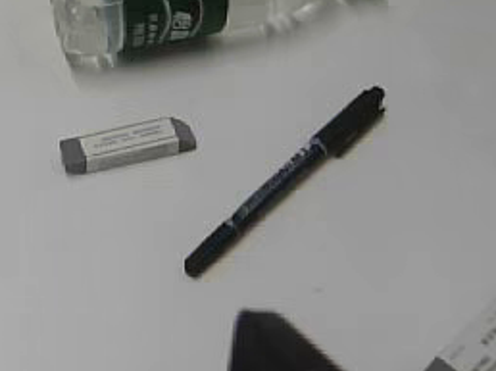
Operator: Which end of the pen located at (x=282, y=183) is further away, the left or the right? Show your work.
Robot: Ends: right (x=385, y=92); left (x=184, y=270)
Axis, left to right (right, down, forward): (0.64, -0.57, 0.52)
Result: Right
